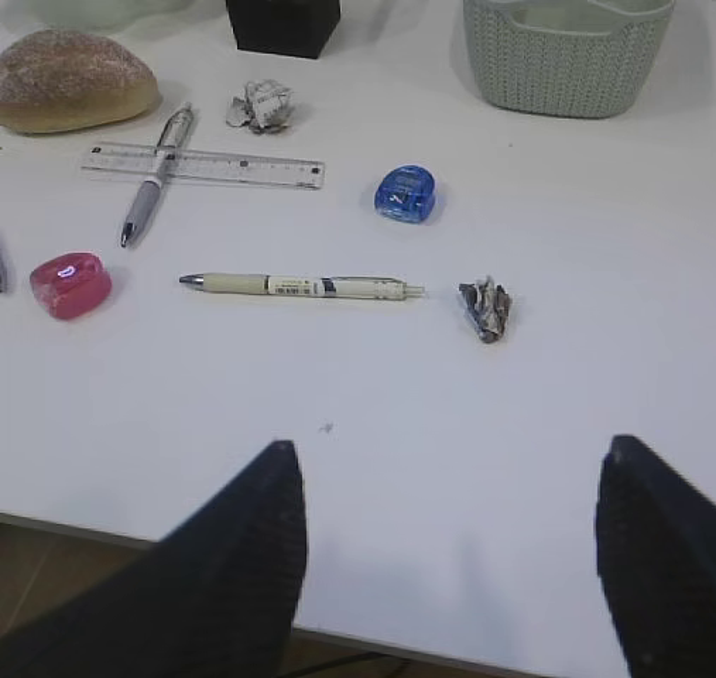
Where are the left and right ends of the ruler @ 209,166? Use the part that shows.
81,155 and 324,177

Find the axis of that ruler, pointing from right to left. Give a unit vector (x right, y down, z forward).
[-0.98, -0.10, 0.18]

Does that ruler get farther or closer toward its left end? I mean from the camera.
Farther

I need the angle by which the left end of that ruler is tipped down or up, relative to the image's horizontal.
5° up

